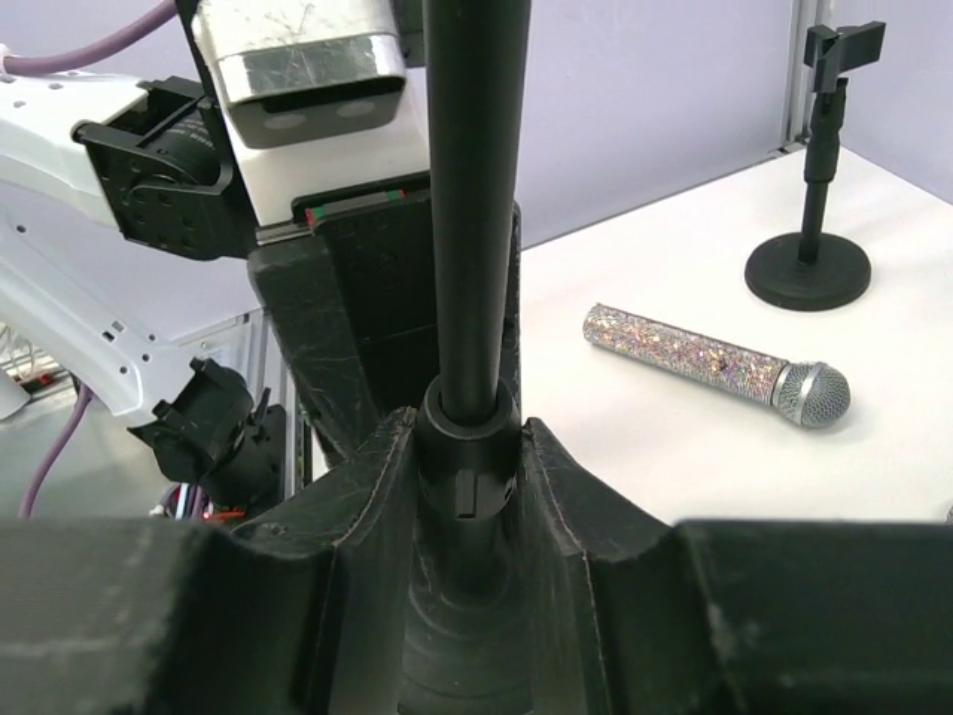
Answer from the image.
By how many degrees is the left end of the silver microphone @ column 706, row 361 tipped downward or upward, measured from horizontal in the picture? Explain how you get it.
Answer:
Ends: left column 584, row 321; right column 848, row 407
Result: 18° up.
